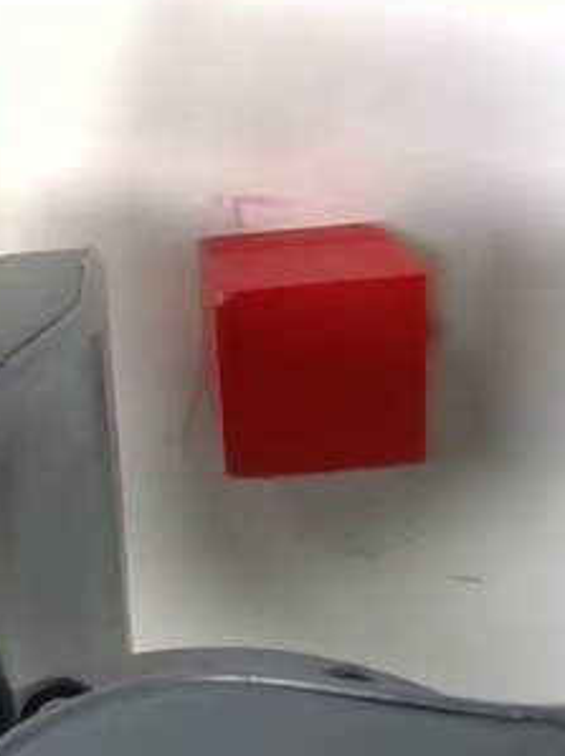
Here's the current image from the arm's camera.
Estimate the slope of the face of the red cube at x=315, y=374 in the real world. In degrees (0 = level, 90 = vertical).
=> 1°
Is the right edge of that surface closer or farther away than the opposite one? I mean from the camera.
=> Farther away
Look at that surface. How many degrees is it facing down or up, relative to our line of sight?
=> 23° down
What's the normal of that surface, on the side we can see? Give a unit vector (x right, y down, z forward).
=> (0.17, 0.39, -0.91)
